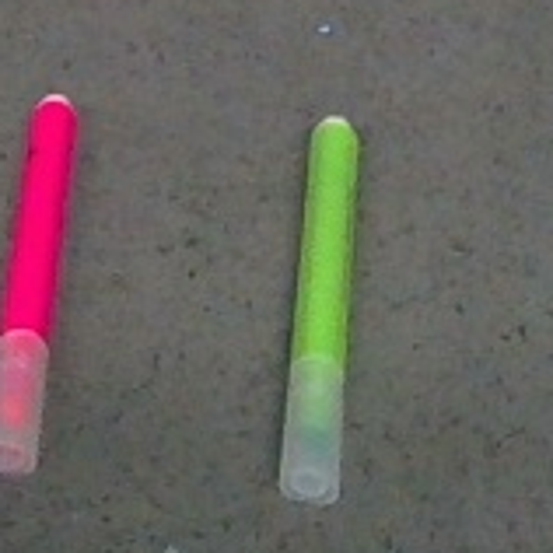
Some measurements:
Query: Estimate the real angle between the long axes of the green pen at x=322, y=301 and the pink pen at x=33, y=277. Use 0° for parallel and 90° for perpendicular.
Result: 7 degrees
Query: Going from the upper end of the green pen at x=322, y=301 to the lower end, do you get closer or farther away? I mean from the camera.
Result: closer
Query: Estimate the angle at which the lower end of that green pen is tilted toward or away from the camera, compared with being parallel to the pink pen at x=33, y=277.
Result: 2 degrees toward
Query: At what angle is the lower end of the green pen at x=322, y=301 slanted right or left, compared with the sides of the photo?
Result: 5 degrees left
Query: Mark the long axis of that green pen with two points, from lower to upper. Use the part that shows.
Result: x=306, y=502 and x=337, y=116
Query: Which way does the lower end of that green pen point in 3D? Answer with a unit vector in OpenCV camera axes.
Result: x=-0.12, y=0.79, z=-0.61
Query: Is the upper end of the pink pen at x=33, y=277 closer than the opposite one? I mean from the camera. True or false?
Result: false
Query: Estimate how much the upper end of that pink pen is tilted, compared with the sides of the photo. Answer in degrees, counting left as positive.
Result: -8
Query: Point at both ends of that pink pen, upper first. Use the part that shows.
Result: x=57, y=95 and x=6, y=475
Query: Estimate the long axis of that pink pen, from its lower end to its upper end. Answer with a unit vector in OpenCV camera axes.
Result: x=0.00, y=-0.82, z=0.58
